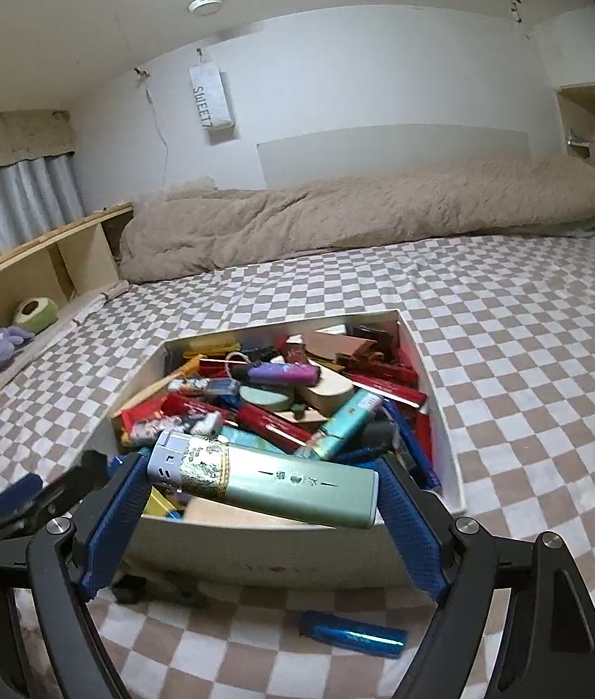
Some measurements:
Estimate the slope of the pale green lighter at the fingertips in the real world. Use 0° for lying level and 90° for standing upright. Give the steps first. Ends: right (x=378, y=506); left (x=151, y=451)
Axis, left to right (right, down, forward): (0.98, 0.18, -0.09)
Up: (-0.18, -0.84, -0.51)
Result: 16 degrees
